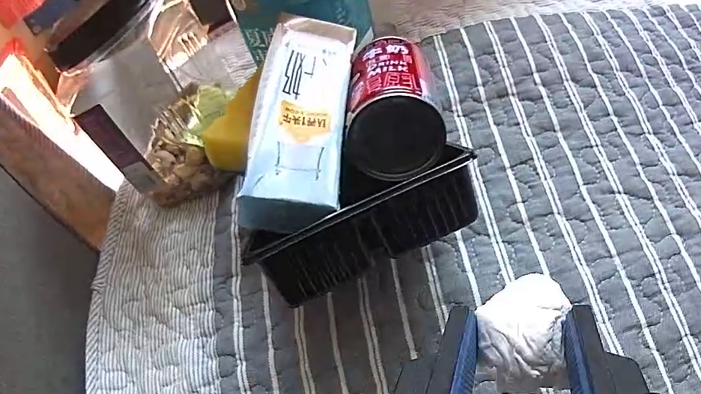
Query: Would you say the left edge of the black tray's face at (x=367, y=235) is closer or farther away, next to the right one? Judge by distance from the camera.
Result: closer
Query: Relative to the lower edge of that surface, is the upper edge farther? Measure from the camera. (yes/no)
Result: no
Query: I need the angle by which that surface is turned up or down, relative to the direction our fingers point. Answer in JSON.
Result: {"direction": "down", "degrees": 13}
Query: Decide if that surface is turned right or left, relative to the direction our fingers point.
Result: right
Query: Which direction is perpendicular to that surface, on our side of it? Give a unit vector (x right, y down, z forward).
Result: [0.14, 0.41, -0.90]
